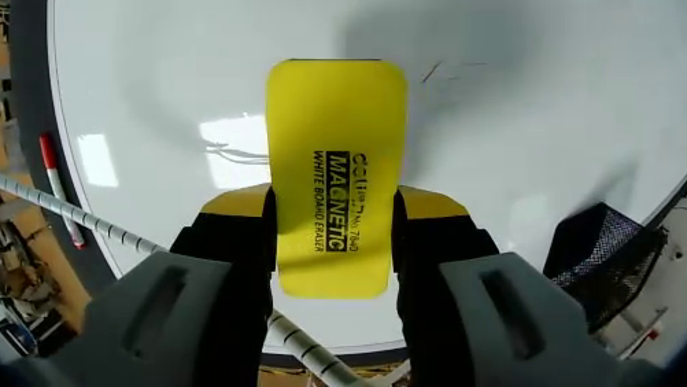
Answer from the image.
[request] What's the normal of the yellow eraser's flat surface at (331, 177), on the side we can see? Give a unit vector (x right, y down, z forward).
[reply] [0.00, 0.44, -0.90]
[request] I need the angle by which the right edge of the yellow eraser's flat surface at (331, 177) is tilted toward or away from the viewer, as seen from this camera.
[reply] 3° toward
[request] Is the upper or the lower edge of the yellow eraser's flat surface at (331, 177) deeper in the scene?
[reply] lower
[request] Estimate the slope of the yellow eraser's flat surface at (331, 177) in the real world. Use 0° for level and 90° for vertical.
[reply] 1°
